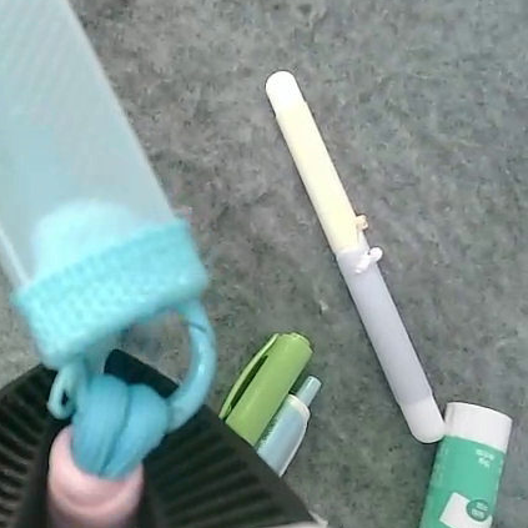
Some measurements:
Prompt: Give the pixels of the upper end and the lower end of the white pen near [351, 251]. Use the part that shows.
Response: [275, 73] and [433, 441]

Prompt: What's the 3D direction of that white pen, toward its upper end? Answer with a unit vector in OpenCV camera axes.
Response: [-0.37, -0.93, 0.09]

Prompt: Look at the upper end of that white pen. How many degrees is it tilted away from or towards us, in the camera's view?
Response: away from us by 3°

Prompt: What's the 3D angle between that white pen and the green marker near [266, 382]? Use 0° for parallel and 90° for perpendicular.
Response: 56°

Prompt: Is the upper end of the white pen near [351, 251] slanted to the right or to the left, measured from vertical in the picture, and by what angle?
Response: to the left by 23°

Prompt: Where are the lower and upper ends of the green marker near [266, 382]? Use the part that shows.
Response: [235, 432] and [297, 333]

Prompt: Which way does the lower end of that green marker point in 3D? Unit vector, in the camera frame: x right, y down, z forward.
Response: [-0.51, 0.76, -0.40]

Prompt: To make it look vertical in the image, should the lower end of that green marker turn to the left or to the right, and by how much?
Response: turn it to the right by 32°

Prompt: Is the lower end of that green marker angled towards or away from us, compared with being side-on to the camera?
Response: towards us

